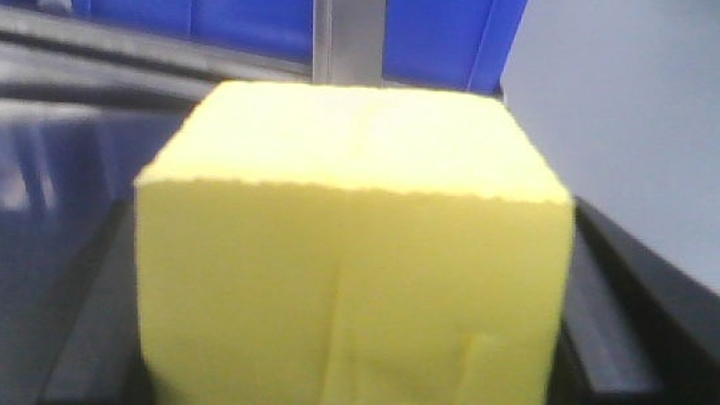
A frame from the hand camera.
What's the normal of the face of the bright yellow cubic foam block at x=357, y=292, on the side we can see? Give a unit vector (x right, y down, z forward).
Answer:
x=0.00, y=0.49, z=-0.87
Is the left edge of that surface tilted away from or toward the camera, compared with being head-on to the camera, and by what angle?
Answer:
0 deg.
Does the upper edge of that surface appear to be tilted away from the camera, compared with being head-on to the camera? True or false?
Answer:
False.
